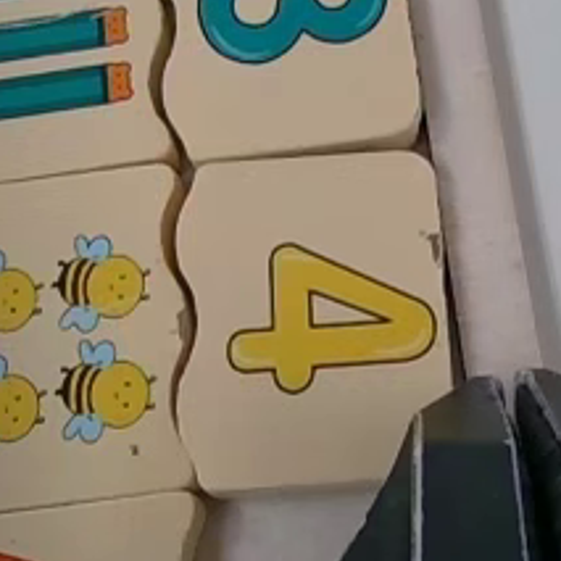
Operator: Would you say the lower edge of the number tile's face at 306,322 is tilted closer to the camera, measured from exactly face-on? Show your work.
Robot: Normal (right, down, forward): [-0.15, -0.31, -0.94]
Result: yes
